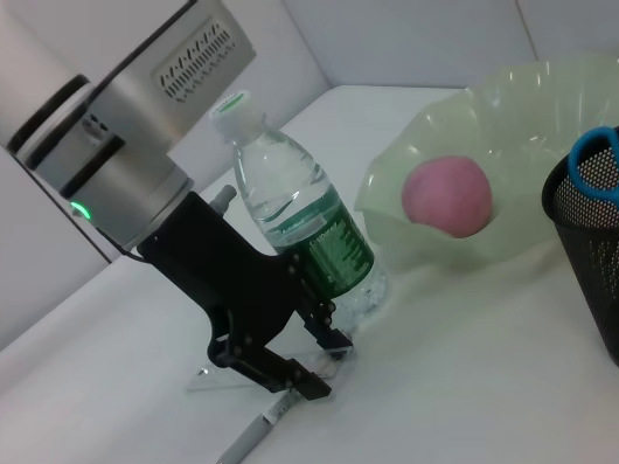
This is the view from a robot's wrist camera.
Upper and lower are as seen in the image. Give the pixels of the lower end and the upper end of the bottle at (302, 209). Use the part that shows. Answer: (378, 311) and (221, 102)
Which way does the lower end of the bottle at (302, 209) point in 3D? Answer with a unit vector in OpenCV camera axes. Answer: (0.58, 0.76, 0.28)
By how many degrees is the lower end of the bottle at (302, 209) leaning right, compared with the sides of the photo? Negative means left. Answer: 37
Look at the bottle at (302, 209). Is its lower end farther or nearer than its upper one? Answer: farther
